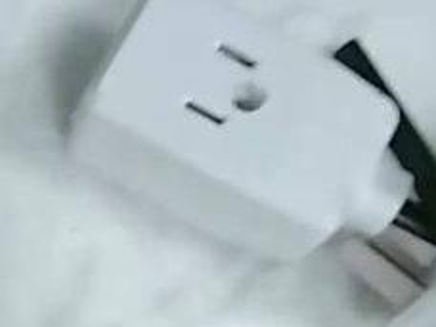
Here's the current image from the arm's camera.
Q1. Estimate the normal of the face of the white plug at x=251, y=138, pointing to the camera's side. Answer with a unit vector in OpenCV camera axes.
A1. [0.31, -0.32, -0.89]

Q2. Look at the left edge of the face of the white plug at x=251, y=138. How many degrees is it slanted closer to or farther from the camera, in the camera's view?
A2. 21 deg closer

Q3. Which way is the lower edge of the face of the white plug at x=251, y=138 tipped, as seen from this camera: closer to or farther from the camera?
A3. Closer

